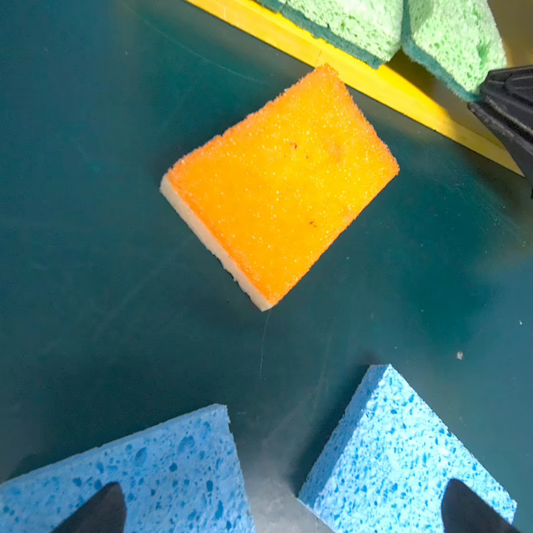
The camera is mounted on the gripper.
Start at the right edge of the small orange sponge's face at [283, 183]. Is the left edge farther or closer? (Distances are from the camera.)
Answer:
closer
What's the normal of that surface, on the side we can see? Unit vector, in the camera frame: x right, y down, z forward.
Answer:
(0.36, -0.24, -0.90)
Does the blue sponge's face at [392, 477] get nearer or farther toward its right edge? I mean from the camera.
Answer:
farther
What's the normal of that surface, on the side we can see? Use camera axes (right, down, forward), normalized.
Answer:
(0.37, -0.25, -0.90)
